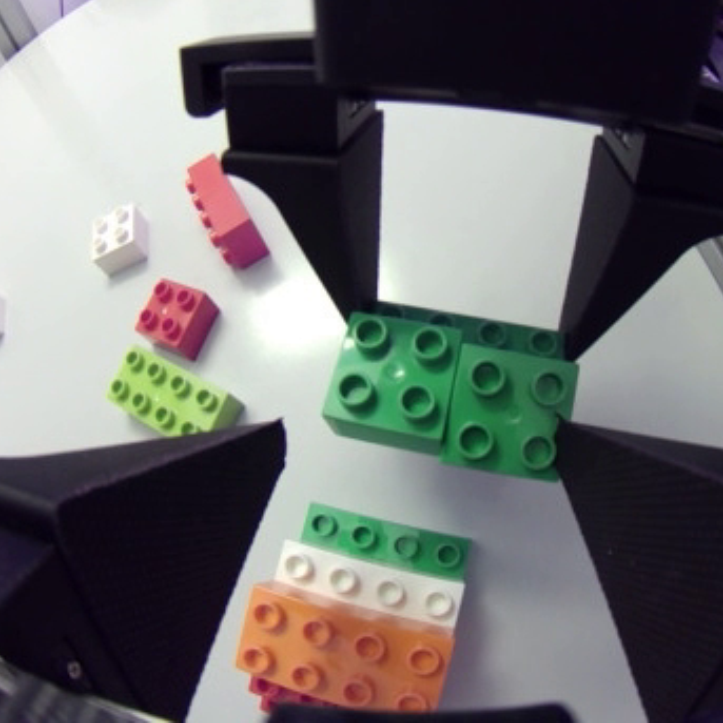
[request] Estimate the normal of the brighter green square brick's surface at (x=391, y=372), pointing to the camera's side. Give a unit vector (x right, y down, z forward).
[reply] x=-0.13, y=-0.38, z=-0.92
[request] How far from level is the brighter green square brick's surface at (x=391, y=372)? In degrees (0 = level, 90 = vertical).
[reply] 2 degrees.
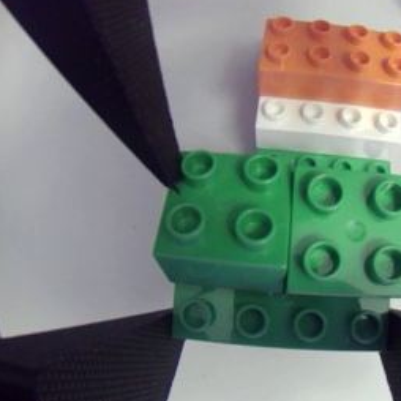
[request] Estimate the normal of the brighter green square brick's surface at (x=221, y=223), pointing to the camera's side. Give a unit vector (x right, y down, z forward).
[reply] x=-0.20, y=-0.45, z=-0.87
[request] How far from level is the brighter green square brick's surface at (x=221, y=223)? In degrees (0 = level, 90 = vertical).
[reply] 8 degrees.
